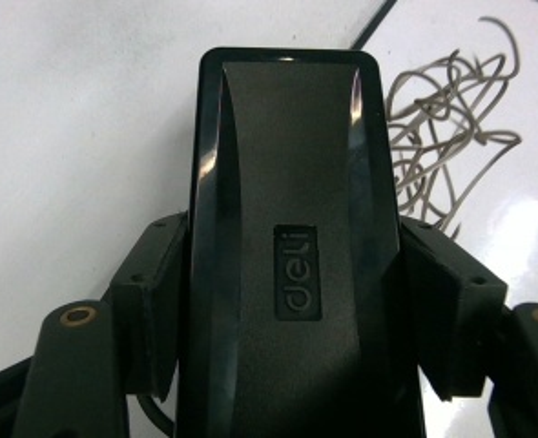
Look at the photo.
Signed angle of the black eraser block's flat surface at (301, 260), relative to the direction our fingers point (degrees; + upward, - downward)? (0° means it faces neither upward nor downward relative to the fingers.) 36
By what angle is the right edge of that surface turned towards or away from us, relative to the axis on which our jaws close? away from us by 2°
